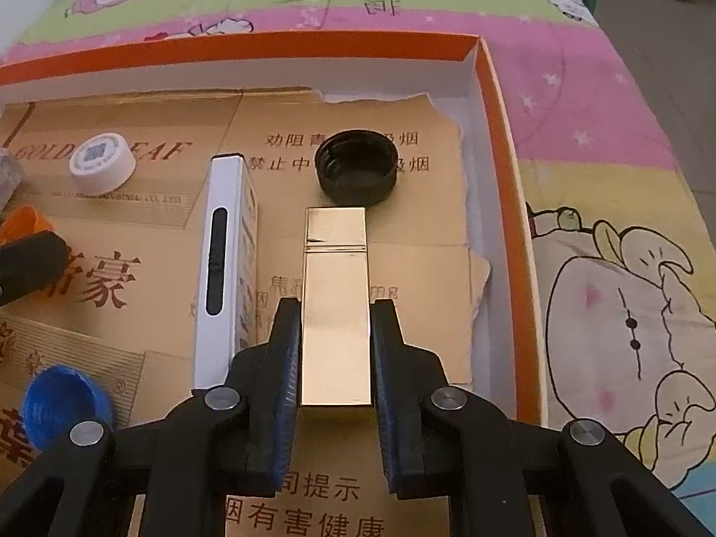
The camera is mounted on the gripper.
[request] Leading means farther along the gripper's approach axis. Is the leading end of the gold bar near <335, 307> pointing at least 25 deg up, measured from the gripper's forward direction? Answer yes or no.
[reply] yes
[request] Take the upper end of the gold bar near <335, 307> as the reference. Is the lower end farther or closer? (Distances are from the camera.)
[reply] closer
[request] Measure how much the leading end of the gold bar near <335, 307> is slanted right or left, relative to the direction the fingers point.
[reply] 0 deg
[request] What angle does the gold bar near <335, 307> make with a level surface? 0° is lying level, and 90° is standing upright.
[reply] 0 deg
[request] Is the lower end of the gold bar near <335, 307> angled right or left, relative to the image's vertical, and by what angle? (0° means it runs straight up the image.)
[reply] 0 deg
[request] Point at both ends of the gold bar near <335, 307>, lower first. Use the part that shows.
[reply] <334, 406> and <336, 207>
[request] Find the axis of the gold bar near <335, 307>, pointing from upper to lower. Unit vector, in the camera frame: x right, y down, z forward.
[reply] (0.02, 0.85, -0.52)
